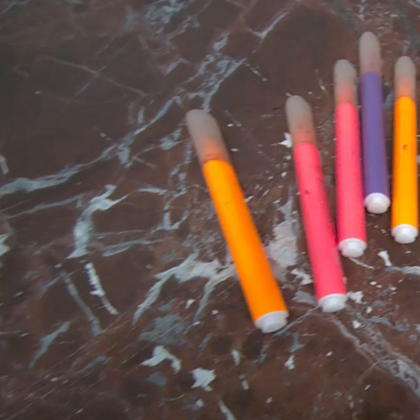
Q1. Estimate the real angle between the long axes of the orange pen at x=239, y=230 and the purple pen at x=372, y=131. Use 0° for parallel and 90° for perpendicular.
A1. 22 degrees

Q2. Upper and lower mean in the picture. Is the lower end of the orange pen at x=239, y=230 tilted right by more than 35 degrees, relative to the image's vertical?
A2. No

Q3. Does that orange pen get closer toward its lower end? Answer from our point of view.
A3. Yes

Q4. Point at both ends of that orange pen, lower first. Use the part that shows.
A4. x=275, y=330 and x=195, y=110

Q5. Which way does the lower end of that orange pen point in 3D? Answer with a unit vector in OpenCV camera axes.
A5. [0.20, 0.79, -0.59]

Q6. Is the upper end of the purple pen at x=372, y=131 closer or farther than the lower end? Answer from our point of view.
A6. Farther

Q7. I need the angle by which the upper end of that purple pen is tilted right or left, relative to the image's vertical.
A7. 2 degrees left

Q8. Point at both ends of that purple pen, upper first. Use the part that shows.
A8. x=368, y=32 and x=376, y=213

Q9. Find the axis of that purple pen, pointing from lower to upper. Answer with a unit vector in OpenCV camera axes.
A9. [0.16, -0.86, 0.48]

